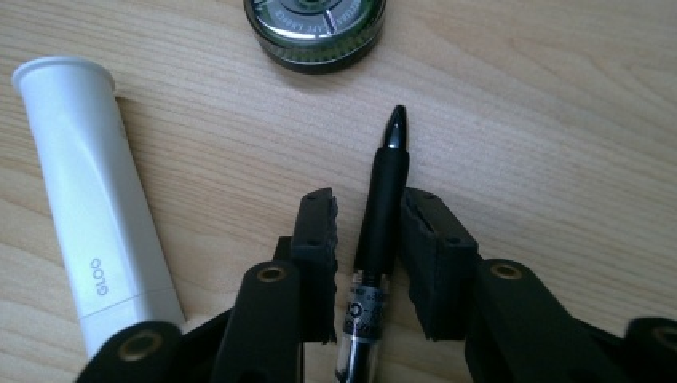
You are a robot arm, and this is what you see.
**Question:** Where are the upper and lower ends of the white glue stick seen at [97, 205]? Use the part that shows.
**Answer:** [54, 56] and [136, 342]

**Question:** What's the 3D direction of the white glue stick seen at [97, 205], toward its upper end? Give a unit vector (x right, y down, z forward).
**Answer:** x=-0.37, y=-0.92, z=0.15

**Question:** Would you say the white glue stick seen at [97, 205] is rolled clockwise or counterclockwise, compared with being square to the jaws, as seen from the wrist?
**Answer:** counterclockwise

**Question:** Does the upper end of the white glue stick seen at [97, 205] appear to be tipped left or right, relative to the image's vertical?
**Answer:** left

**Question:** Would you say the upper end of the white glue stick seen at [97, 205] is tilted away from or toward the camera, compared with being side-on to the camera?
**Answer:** away from the camera

